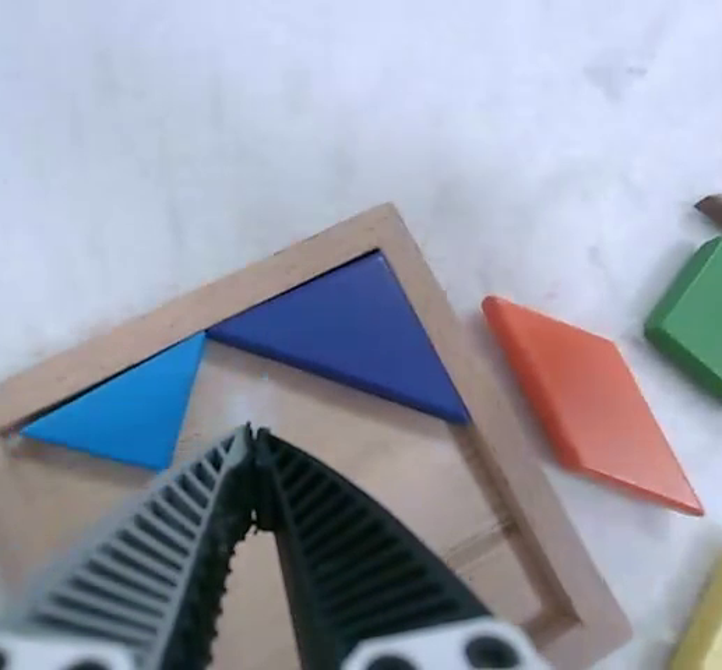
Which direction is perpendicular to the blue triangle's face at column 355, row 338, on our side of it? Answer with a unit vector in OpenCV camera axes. (0.20, -0.21, -0.96)
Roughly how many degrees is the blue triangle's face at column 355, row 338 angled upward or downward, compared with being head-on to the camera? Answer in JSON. {"direction": "up", "degrees": 12}
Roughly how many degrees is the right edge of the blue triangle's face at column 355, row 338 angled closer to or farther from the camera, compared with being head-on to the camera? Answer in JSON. {"direction": "farther", "degrees": 11}
